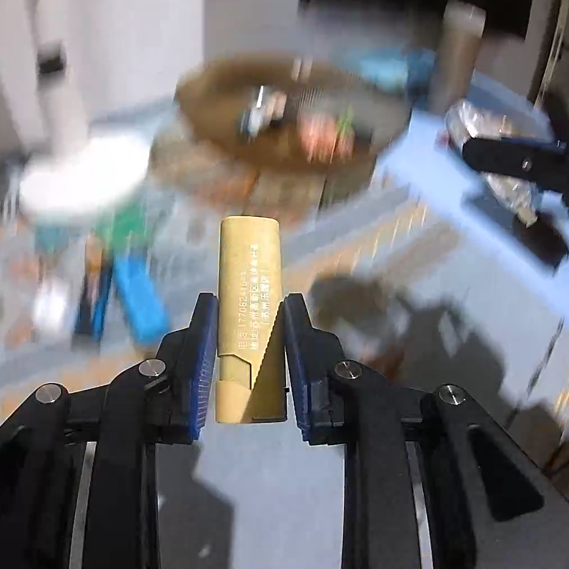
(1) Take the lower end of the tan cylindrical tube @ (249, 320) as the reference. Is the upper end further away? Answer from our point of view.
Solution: yes
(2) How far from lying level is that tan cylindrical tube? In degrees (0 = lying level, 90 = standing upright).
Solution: 14 degrees
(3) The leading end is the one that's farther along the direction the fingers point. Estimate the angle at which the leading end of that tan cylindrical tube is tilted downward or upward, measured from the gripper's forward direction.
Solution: 42 degrees up
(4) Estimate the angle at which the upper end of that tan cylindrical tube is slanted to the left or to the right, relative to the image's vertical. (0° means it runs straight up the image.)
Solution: 1 degree right
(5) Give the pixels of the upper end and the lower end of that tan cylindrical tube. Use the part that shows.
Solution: (251, 215) and (247, 423)
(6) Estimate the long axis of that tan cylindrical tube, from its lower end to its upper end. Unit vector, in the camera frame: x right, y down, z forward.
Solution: x=-0.03, y=-0.93, z=0.36
